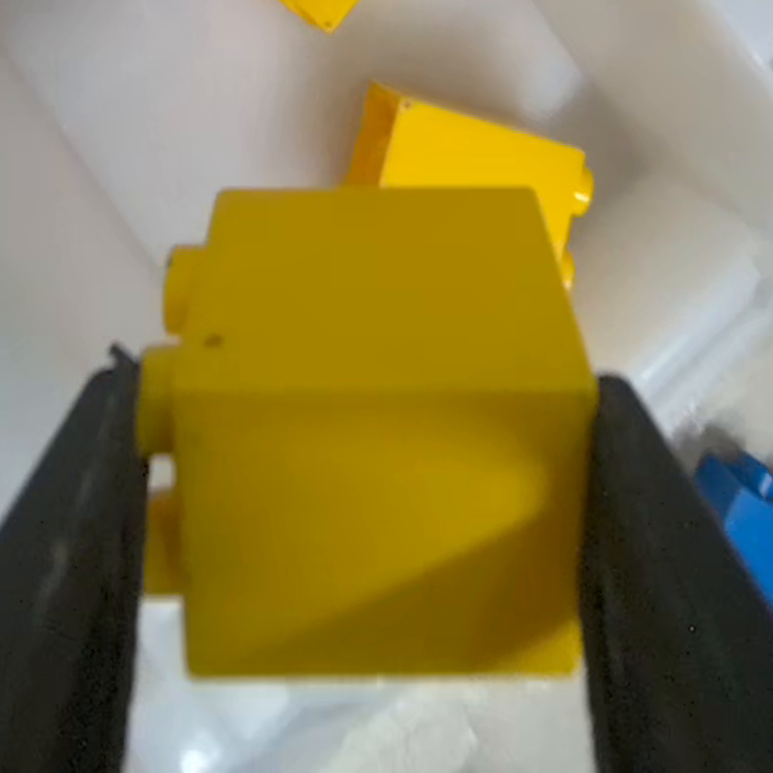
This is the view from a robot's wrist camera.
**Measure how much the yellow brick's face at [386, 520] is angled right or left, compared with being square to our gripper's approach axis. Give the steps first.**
Normal (right, down, forward): [-0.02, 0.53, -0.84]
Fingers: [-0.02, -0.79, 0.61]
Result: left by 3°

